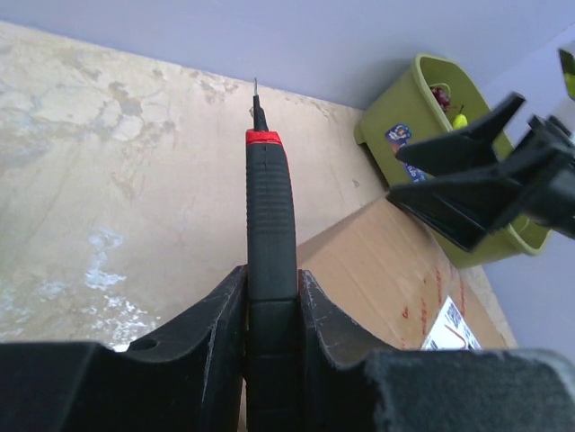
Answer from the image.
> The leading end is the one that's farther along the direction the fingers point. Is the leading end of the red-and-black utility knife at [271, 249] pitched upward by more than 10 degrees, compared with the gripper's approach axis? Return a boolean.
True
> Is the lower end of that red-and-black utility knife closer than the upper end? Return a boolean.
True
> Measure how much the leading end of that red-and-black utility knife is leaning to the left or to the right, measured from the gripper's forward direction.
To the left by 4 degrees.
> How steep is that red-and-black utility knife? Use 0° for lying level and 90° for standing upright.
6 degrees.
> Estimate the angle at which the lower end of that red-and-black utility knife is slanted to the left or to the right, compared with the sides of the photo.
To the right by 2 degrees.
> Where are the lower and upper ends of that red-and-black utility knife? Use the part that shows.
[278, 429] and [265, 81]
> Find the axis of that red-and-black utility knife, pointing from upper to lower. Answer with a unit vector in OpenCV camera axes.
(0.05, 0.94, -0.35)
